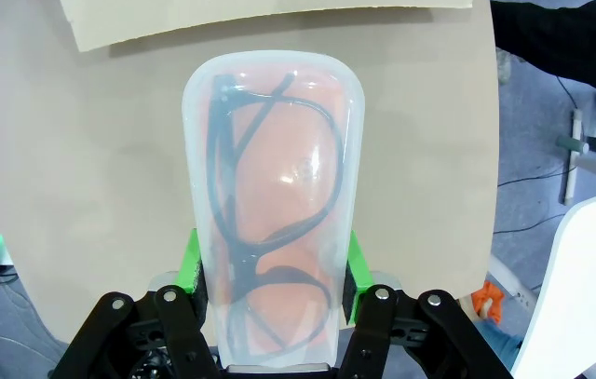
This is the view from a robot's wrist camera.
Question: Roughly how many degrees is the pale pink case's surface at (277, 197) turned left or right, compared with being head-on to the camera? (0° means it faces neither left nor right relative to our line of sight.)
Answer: 0°

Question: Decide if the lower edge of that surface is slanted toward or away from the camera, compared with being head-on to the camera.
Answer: away from the camera

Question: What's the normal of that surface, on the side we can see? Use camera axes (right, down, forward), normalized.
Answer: [0.06, 0.31, -0.95]

